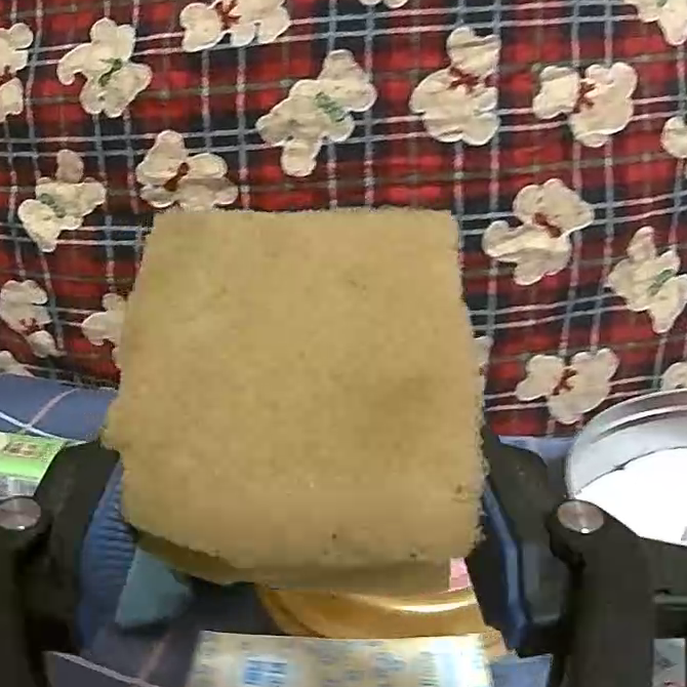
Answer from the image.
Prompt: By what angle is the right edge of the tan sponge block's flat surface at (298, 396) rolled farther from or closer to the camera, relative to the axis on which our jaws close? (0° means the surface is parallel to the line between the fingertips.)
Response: 7° closer to the camera

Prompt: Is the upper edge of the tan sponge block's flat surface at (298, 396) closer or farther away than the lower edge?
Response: Farther away

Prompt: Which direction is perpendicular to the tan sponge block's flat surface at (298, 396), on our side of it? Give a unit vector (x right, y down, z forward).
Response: (-0.05, -0.49, -0.87)

